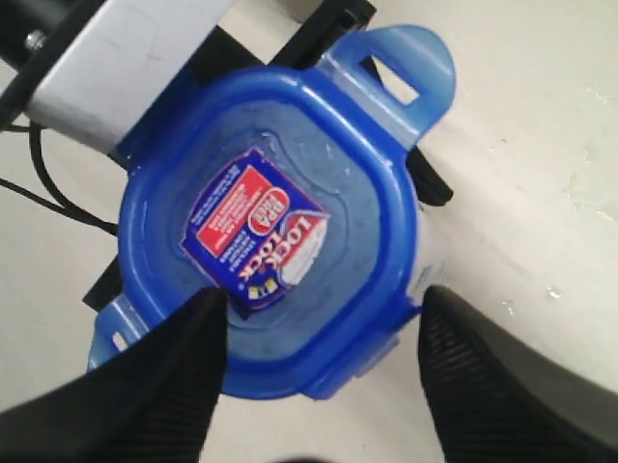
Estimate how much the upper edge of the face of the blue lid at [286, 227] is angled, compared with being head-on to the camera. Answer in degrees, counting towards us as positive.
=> -4
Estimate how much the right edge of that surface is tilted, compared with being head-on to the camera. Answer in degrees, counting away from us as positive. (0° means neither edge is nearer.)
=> -23
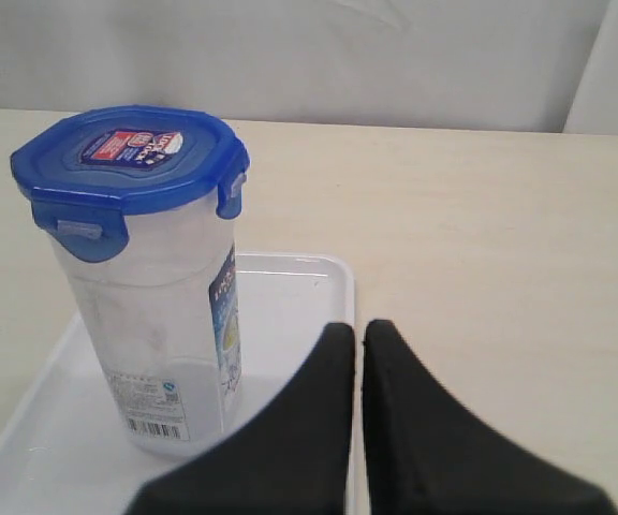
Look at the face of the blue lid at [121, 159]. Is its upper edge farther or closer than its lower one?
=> Farther
